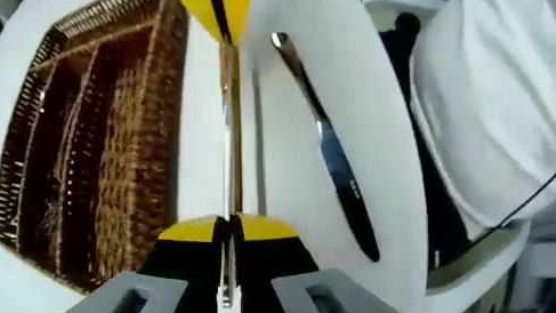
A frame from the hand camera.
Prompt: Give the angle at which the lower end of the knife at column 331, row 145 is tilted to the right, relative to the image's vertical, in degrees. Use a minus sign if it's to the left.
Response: 22

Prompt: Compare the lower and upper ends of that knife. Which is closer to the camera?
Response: lower

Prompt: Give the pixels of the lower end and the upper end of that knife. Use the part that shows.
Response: column 369, row 264 and column 276, row 32

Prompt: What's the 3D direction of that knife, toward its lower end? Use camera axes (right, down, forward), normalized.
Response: x=0.31, y=0.91, z=-0.26

